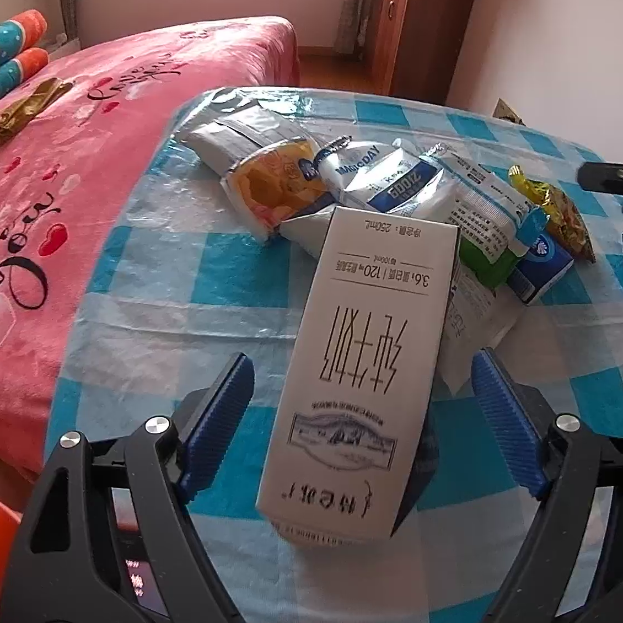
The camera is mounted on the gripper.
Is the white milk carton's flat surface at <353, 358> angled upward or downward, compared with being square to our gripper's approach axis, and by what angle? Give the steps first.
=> Normal (right, down, forward): x=-0.28, y=-0.26, z=-0.92
Fingers: x=0.13, y=-0.39, z=0.91
Result: 38 deg up
